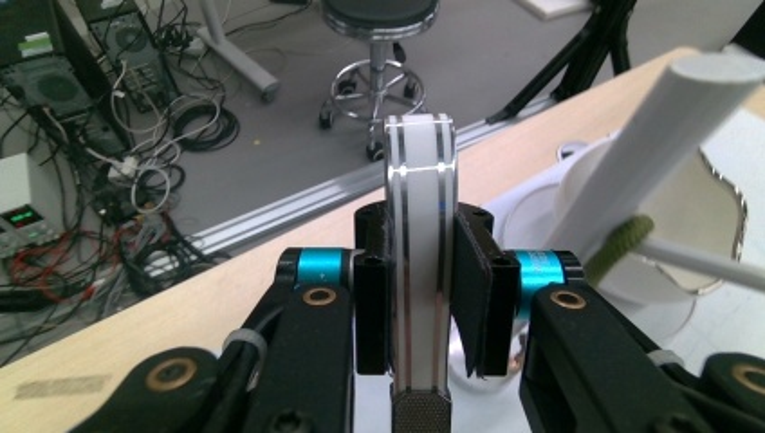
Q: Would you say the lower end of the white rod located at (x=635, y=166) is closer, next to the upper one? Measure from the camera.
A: no
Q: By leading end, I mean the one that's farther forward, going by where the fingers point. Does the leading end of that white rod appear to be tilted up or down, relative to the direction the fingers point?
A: down
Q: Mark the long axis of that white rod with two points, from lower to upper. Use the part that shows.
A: (x=558, y=254) and (x=737, y=52)
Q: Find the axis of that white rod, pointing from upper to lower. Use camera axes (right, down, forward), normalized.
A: (-0.12, 0.61, 0.78)
